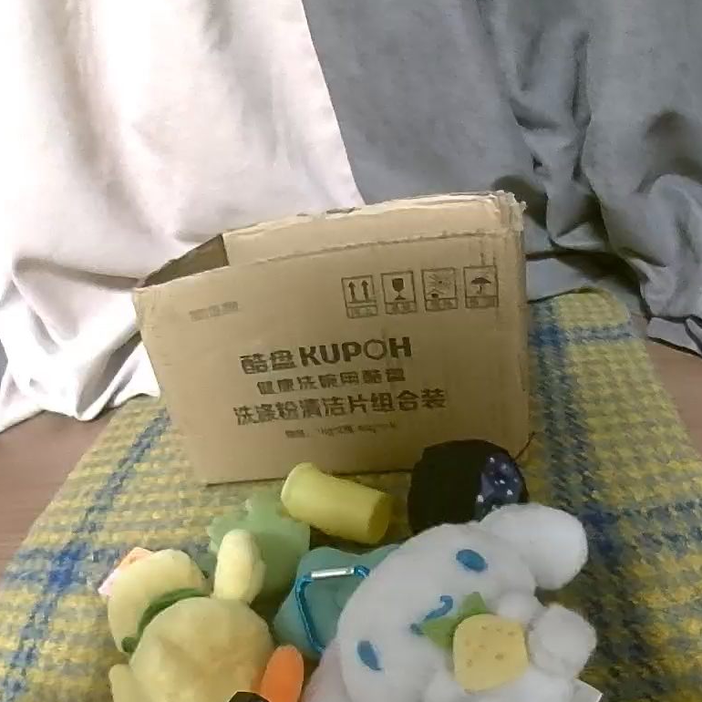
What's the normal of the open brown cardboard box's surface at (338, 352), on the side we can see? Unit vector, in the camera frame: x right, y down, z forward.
[-0.20, 0.44, -0.88]
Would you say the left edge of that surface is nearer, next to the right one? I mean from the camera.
no
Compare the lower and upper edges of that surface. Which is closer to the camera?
the upper edge
